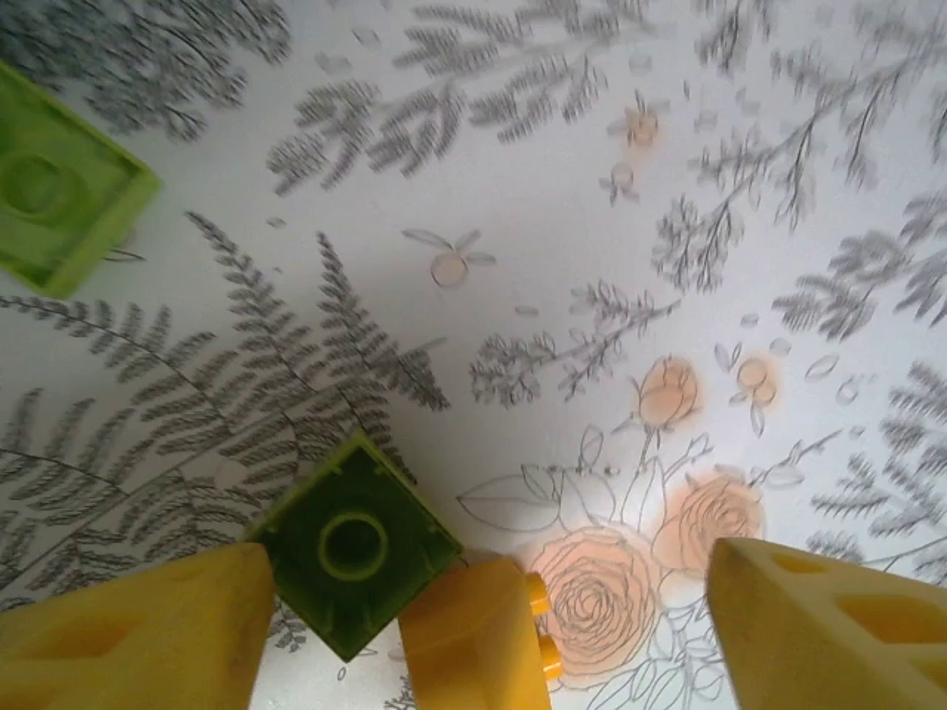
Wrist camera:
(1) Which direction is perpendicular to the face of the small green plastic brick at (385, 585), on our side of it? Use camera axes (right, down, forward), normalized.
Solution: x=0.19, y=0.01, z=-0.98
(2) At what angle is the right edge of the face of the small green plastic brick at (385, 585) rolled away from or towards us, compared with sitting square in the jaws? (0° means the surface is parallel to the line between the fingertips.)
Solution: 12 deg away from us.
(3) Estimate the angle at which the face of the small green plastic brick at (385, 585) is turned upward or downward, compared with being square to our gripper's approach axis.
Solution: 25 deg upward.
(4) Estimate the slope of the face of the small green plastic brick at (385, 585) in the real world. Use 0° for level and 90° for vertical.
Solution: 2 deg.
